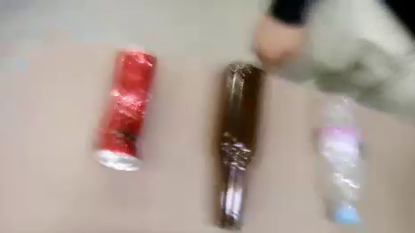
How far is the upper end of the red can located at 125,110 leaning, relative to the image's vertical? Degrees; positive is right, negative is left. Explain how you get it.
Ends: upper 139,51; lower 115,169
Result: 11
